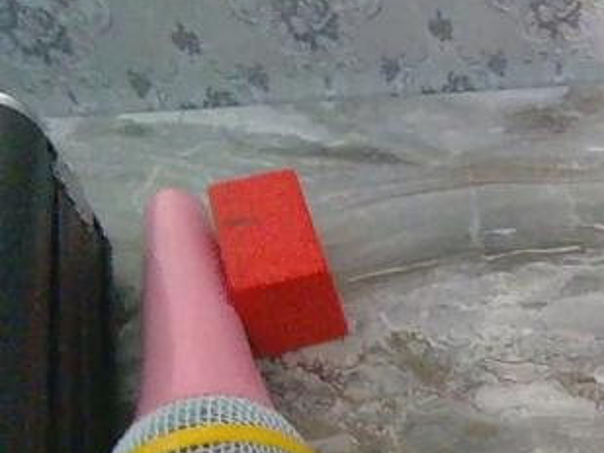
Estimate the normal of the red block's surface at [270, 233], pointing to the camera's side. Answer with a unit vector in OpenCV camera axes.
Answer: (-0.24, -0.78, -0.58)
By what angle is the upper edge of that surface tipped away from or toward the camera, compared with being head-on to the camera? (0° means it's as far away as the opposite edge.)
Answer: 53 degrees away from the camera
